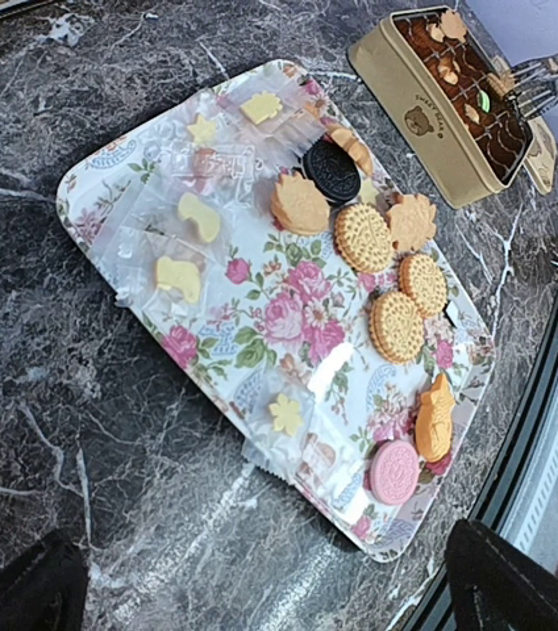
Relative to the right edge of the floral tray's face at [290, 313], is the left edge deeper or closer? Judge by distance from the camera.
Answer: closer
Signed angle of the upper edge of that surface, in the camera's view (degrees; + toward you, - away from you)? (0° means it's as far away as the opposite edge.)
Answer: -12
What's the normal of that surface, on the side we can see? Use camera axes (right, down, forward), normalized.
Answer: (0.56, -0.16, -0.81)
